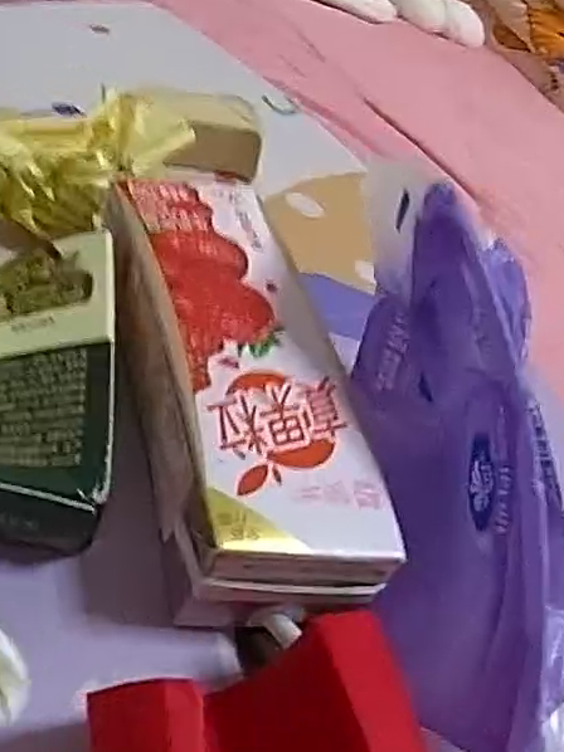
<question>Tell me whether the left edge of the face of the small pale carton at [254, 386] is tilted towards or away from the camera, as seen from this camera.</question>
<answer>Towards the camera.</answer>
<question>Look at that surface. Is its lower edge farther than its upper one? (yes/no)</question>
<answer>No.</answer>
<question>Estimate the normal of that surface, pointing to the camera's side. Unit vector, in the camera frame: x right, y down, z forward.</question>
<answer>x=0.33, y=-0.67, z=-0.66</answer>
